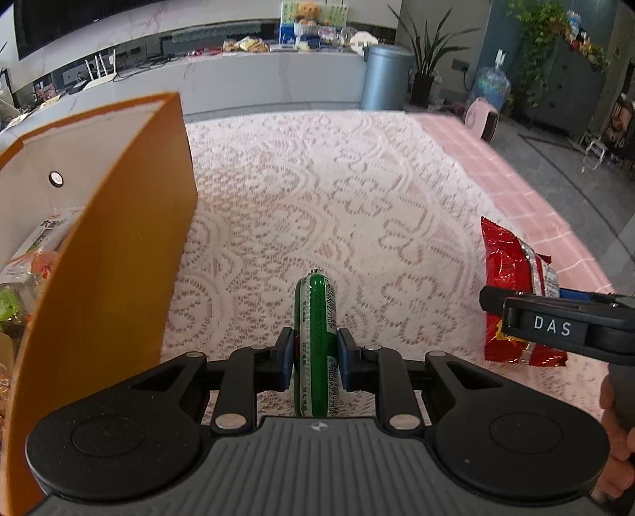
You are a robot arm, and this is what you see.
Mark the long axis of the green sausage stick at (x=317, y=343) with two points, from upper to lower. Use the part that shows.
(x=316, y=268) and (x=317, y=417)

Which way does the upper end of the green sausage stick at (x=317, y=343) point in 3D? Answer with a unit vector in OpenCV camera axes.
[-0.01, -0.76, 0.65]

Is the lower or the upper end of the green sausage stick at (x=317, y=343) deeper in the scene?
upper

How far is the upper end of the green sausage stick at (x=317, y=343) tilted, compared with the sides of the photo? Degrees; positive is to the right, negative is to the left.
0

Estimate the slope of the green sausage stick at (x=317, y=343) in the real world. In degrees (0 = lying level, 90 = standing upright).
1 degree

